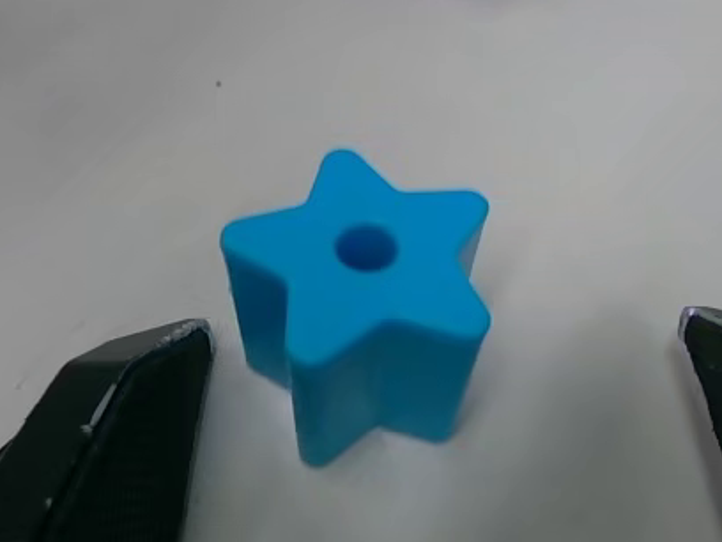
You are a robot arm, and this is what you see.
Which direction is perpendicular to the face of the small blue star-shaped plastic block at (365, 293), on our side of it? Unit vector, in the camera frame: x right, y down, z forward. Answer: (0.03, -0.67, -0.74)
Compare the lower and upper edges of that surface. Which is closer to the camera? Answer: lower
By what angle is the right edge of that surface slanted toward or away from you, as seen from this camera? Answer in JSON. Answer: {"direction": "away", "degrees": 2}
